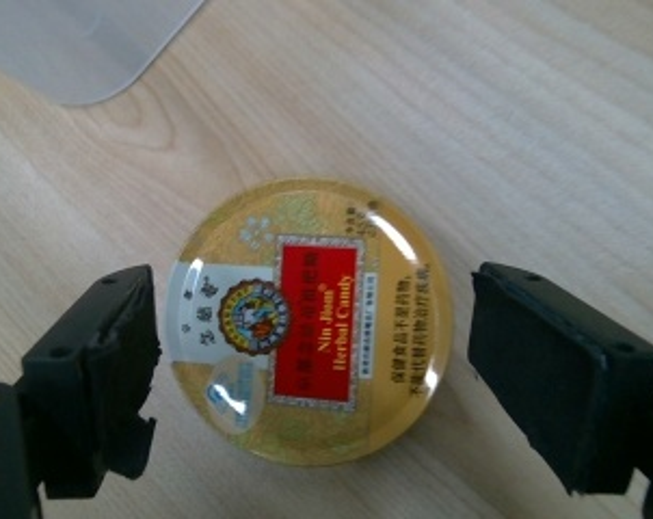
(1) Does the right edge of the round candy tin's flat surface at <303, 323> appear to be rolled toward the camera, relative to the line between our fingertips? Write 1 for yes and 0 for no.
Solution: 1
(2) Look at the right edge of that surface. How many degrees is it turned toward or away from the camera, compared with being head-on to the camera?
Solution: Toward by 5 degrees
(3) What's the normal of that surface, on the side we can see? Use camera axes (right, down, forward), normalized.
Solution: x=-0.04, y=-0.06, z=-1.00
